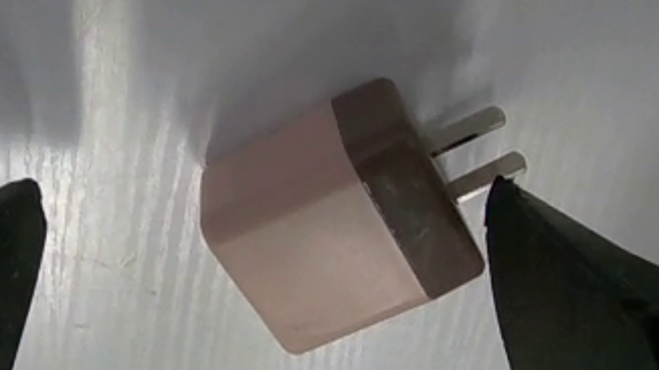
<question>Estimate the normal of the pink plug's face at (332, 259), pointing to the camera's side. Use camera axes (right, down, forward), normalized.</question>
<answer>x=0.06, y=0.57, z=-0.82</answer>
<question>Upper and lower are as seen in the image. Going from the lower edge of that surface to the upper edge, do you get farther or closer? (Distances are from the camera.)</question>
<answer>Closer.</answer>
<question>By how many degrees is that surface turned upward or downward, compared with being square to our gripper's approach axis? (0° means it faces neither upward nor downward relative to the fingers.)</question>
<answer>21° up.</answer>
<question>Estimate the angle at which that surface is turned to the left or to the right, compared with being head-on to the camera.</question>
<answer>5° right.</answer>
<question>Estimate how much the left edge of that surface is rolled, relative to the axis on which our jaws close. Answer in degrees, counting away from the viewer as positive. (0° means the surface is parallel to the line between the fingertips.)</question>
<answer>-2</answer>
